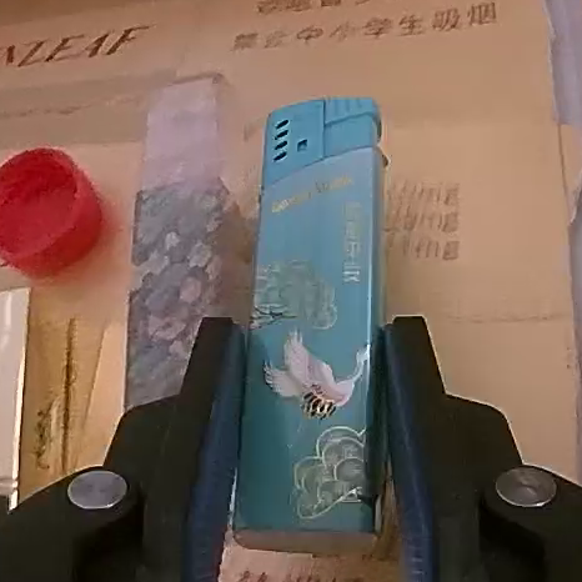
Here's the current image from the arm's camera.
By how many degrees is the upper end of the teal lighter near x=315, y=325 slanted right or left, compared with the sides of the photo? Right by 1°.
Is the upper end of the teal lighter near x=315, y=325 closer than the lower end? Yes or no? No.
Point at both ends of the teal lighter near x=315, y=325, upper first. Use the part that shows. x=320, y=96 and x=309, y=553
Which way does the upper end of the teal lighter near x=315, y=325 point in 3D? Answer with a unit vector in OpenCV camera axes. x=0.04, y=-0.91, z=0.40
